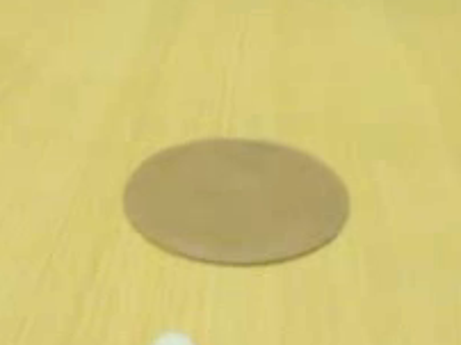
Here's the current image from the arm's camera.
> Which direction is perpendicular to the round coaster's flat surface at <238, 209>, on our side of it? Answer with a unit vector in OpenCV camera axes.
x=0.05, y=-0.82, z=-0.58
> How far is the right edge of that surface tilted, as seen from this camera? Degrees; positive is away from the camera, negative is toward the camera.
5
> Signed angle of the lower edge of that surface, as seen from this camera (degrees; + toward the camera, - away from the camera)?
52
